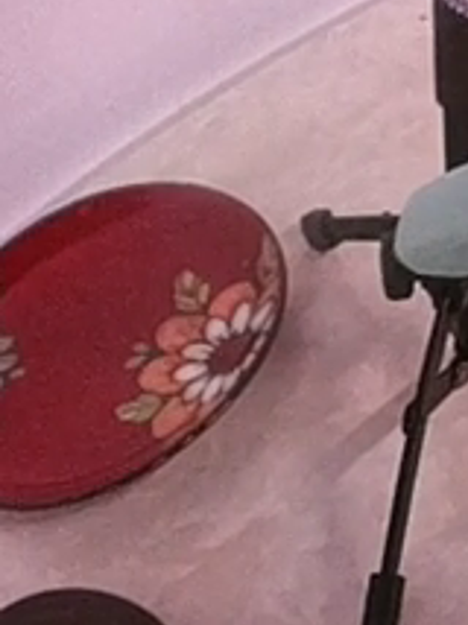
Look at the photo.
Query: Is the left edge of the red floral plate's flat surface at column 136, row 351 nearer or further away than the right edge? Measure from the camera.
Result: further away
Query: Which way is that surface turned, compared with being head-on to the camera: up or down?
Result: up
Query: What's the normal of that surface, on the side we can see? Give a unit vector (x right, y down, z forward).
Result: (-0.25, -0.70, -0.67)
